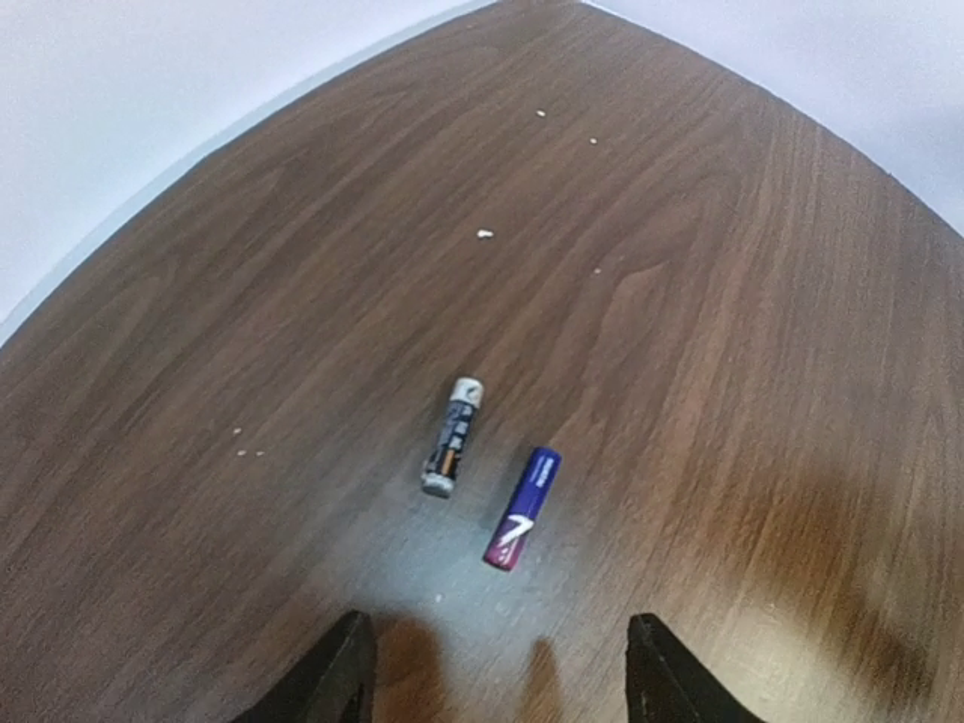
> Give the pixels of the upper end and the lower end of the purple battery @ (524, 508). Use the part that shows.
(550, 449) and (496, 567)
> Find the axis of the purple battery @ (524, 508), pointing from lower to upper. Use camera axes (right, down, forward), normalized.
(0.43, -0.77, 0.48)
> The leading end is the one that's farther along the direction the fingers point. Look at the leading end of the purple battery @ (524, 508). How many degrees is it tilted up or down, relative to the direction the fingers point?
up by 35°
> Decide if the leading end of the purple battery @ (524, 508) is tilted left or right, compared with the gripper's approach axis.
right
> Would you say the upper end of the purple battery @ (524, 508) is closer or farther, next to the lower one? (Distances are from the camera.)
farther
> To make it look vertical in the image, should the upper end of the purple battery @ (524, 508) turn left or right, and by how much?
turn it left by 25°
